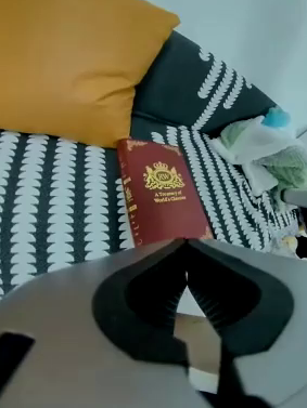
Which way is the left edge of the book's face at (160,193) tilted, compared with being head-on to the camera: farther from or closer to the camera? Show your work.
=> Normal (right, down, forward): (0.41, -0.31, -0.86)
Result: closer
